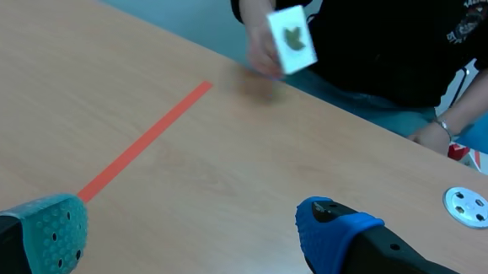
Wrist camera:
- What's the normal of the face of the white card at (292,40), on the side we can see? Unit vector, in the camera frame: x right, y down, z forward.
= [0.28, 0.06, -0.96]
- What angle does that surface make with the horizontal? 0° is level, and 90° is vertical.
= 49°
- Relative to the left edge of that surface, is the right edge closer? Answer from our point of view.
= No
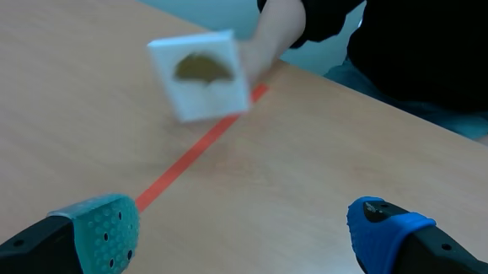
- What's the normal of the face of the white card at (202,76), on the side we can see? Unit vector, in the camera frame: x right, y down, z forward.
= [0.00, 0.62, -0.79]
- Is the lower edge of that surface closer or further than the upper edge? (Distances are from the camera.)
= Further
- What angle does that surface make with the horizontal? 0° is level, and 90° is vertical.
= 84°
